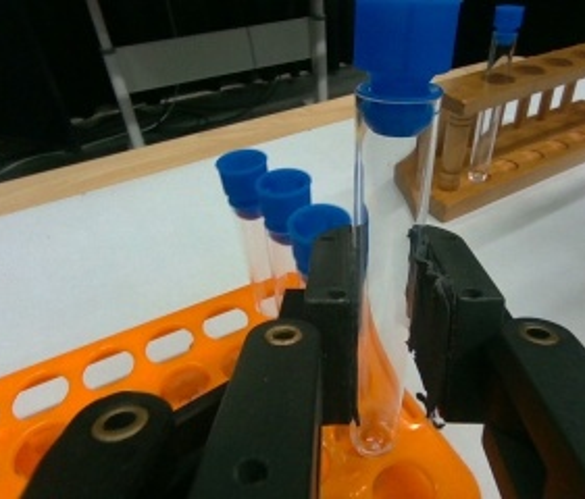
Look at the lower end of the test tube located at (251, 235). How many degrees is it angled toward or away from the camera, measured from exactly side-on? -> away by 43°
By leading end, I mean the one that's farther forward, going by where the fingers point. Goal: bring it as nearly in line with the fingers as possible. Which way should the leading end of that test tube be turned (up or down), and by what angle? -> turn it up by 63°
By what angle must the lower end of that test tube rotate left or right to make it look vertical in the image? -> turn it left by 11°
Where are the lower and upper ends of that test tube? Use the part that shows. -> (267, 318) and (235, 150)
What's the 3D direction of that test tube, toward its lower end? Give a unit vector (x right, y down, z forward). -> x=0.08, y=0.71, z=0.69
